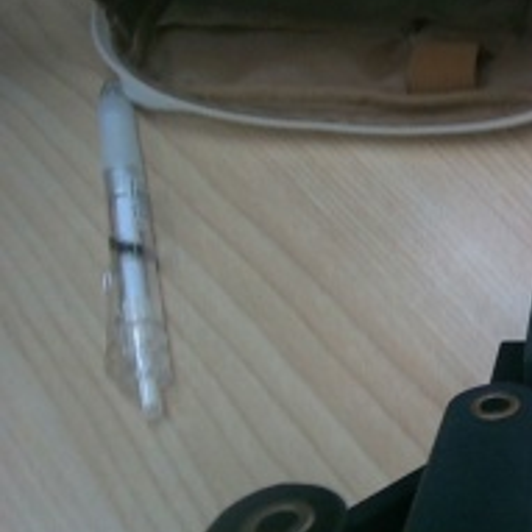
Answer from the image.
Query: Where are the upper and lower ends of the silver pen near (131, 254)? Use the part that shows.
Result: (116, 82) and (145, 420)
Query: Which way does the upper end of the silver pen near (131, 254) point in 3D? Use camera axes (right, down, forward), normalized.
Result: x=-0.15, y=-0.79, z=0.60
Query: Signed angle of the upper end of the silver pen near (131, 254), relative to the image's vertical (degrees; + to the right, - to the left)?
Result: -5
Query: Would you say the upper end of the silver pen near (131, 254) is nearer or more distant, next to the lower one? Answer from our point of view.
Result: more distant
